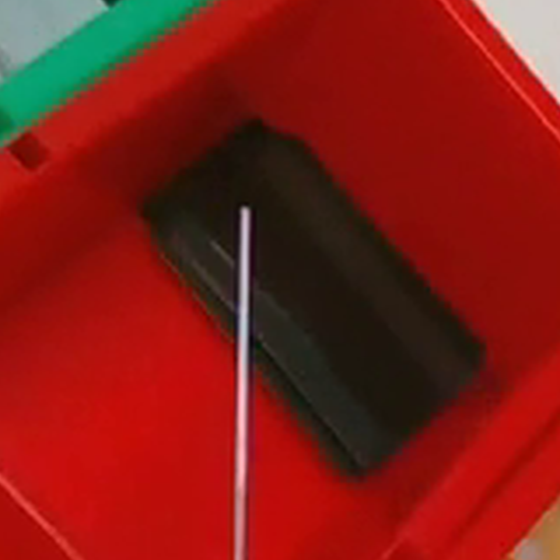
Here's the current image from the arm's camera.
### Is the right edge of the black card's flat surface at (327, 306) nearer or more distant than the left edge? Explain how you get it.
Normal (right, down, forward): x=0.38, y=-0.41, z=-0.83
Result: more distant

